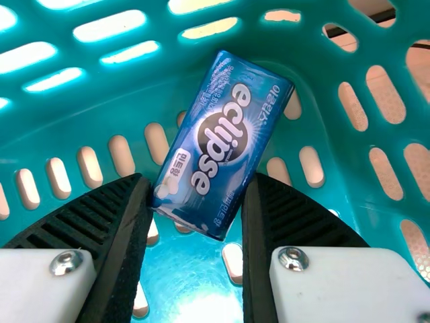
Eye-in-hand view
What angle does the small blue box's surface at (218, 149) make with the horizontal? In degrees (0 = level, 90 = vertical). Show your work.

Normal (right, down, forward): x=-0.04, y=0.04, z=-1.00
Up: x=-0.01, y=0.03, z=-1.00
Result: 1°

